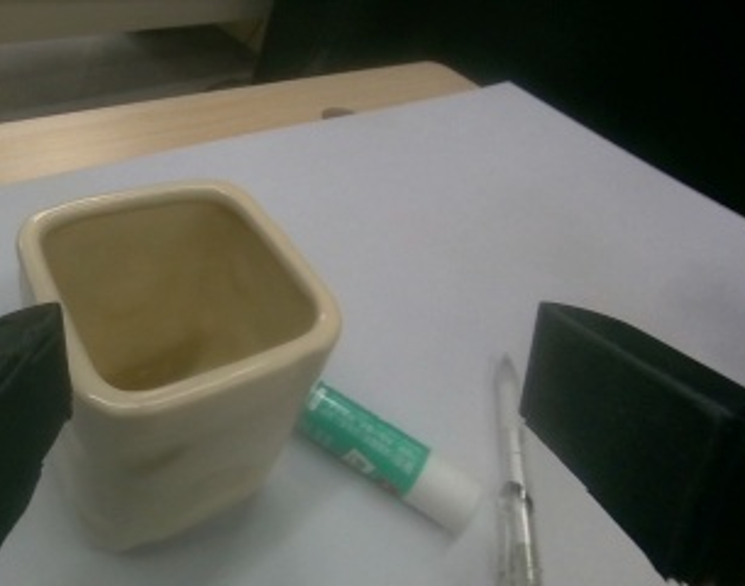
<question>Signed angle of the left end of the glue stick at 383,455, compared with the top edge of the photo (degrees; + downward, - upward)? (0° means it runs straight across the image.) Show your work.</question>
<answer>Ends: left 305,404; right 472,514
Result: -33</answer>
